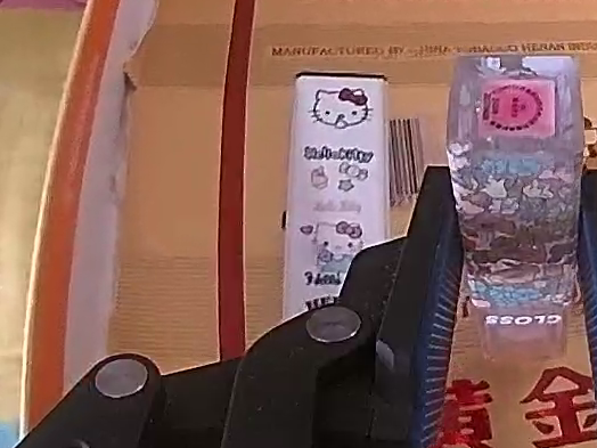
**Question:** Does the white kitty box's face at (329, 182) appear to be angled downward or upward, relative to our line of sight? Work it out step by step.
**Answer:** Normal (right, down, forward): [-0.09, -0.39, -0.92]
Result: Up.

